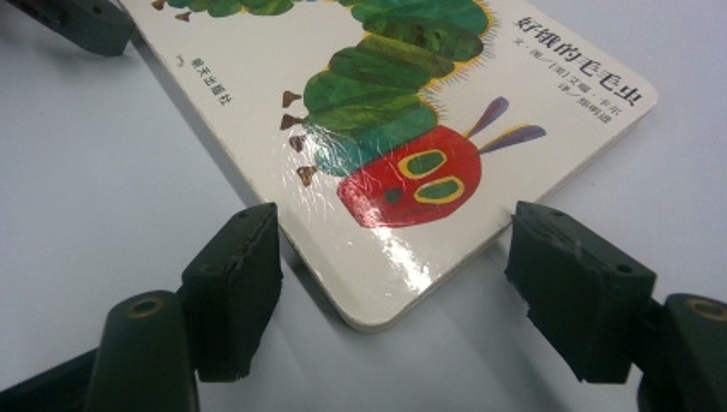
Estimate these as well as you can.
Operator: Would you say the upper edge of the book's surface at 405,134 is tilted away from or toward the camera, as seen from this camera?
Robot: Away.
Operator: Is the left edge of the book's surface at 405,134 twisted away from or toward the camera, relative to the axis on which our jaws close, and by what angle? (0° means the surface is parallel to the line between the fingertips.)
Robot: Away by 2 deg.
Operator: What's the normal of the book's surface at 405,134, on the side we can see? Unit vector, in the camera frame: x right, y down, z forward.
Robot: [-0.02, -0.47, -0.88]
